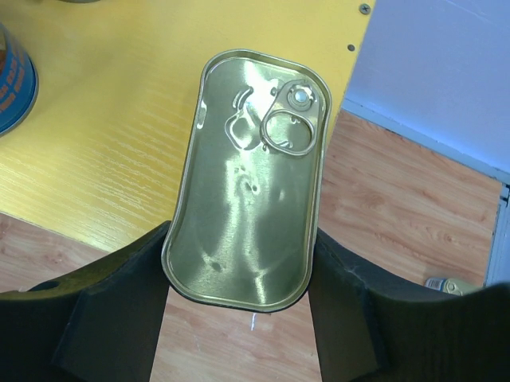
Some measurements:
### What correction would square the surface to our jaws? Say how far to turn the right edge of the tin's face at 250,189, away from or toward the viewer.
Turn it 4 degrees toward the viewer.

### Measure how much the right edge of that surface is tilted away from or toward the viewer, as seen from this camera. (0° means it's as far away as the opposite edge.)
4 degrees away from the viewer.

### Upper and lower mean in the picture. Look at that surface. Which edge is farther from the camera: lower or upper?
The upper edge.

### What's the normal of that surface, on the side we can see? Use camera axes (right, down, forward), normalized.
(0.07, -0.24, -0.97)

